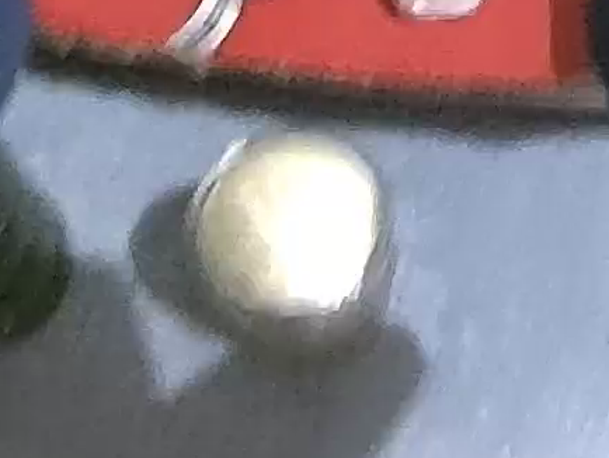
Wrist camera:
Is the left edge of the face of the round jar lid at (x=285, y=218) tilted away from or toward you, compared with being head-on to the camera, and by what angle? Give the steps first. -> Normal (right, down, forward): (-0.04, -0.26, -0.97)
Result: away by 4°
